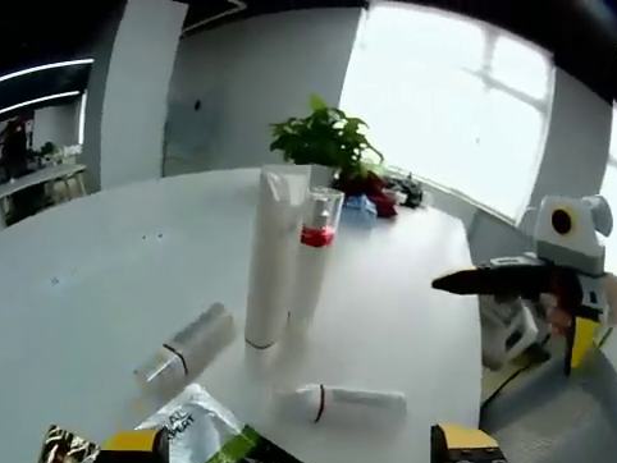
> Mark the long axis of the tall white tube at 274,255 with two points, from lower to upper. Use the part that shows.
262,348 and 289,163
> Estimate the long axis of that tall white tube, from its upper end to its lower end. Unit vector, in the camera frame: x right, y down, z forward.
x=-0.18, y=0.93, z=0.31
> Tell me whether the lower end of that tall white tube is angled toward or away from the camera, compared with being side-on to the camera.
Away
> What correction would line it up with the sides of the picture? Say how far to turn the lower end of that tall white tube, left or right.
Turn it right by 8 deg
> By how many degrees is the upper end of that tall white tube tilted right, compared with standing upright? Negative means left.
-1
